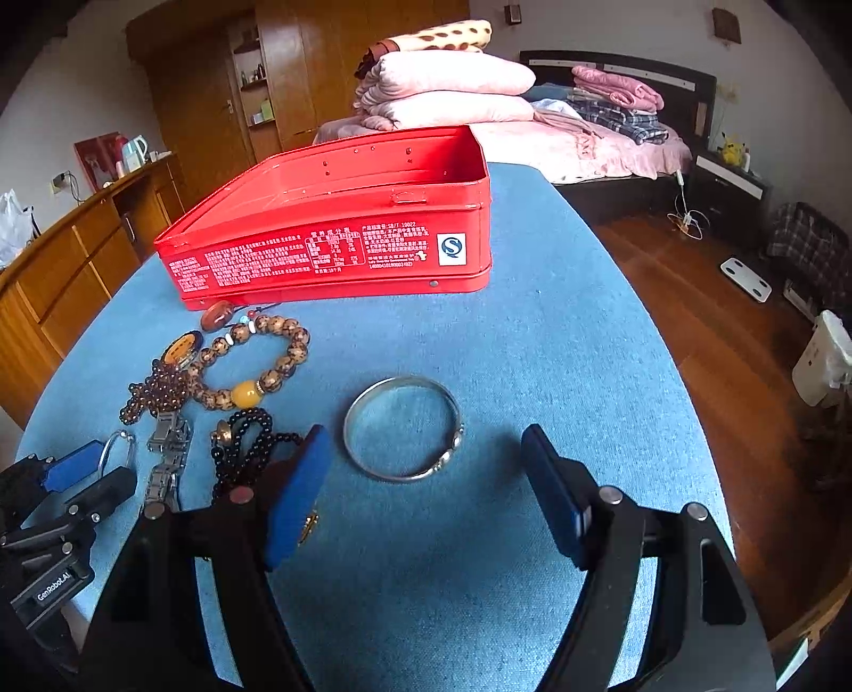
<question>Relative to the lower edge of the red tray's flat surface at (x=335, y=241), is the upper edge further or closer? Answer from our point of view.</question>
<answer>closer</answer>
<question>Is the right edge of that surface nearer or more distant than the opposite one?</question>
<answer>nearer</answer>
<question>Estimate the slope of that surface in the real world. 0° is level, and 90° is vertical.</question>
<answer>89°</answer>
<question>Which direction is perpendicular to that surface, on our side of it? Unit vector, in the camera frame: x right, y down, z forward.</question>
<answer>[-0.07, 0.71, -0.70]</answer>
